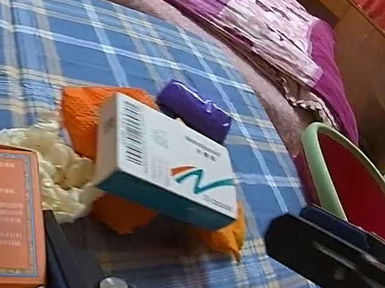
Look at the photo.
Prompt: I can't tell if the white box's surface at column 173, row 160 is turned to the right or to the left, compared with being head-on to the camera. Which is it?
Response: right

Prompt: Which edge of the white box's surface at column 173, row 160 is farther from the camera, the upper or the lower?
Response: upper

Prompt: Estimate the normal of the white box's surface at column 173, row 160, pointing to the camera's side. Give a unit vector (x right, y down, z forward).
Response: (0.69, -0.49, -0.53)

